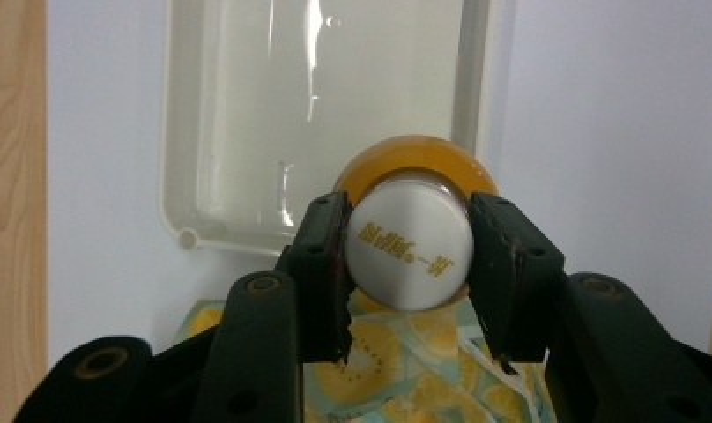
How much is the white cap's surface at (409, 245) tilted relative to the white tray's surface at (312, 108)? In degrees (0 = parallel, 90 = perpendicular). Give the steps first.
Normal (right, down, forward): (-0.14, 0.17, -0.98)
Other normal: (-0.17, 0.08, -0.98)
Result: 5°.
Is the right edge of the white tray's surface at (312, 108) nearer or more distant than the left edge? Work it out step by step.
Normal (right, down, forward): (-0.17, 0.08, -0.98)
Result: Nearer.
